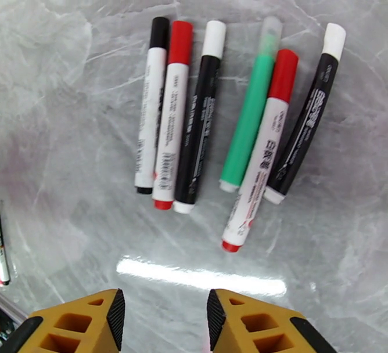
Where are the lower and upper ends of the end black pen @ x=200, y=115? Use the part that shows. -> x=179, y=212 and x=217, y=20
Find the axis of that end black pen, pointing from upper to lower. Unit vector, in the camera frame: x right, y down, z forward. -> [-0.22, 0.97, 0.12]
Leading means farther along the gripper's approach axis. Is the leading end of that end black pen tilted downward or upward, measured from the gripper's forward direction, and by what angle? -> upward by 71°
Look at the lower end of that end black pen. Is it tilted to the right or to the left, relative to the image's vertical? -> to the left
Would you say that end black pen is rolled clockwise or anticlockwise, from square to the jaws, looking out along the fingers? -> clockwise
